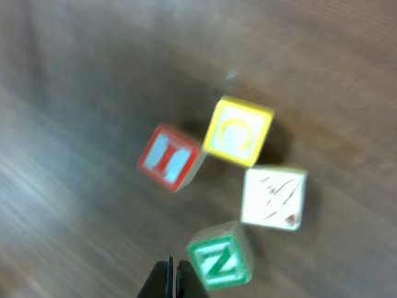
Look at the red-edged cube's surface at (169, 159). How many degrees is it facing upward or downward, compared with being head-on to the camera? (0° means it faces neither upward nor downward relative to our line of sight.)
down by 8°
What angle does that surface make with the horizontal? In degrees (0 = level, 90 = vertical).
2°
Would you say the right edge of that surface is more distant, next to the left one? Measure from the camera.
no
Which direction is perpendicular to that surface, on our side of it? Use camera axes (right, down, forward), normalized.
x=-0.26, y=0.09, z=-0.96
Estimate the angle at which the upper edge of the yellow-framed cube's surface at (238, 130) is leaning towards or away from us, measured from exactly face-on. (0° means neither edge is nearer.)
0°
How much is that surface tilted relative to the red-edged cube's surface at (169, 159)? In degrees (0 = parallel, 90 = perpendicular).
2°
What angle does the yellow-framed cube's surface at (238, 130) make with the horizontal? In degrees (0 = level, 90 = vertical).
1°
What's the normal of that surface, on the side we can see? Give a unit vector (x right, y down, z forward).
x=-0.25, y=0.05, z=-0.97
